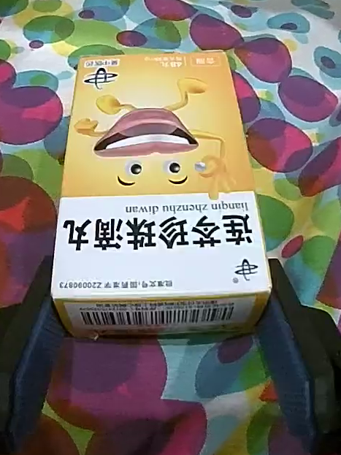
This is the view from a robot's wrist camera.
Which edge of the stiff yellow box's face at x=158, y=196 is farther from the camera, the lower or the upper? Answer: Upper.
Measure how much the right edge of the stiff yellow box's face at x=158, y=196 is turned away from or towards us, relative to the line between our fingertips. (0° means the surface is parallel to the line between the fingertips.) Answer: 2 degrees towards.
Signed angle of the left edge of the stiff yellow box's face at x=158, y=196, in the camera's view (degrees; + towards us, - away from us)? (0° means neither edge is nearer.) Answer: -2
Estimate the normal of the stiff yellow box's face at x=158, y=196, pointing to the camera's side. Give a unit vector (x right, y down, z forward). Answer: x=-0.01, y=-0.48, z=-0.88
